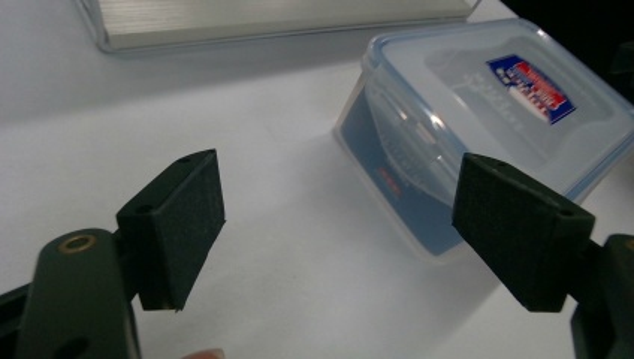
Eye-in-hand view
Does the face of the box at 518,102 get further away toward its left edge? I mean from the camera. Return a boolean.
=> false
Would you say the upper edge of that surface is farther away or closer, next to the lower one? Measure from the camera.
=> farther away
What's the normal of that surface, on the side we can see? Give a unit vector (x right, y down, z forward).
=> (0.31, -0.51, -0.80)
